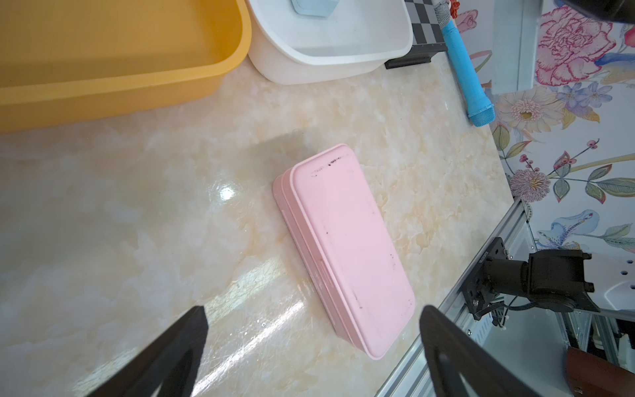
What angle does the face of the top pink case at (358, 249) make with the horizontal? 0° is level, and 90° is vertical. 1 degree
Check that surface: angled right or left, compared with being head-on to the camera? right
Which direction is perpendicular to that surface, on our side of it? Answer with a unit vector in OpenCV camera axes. [0.52, -0.13, -0.84]
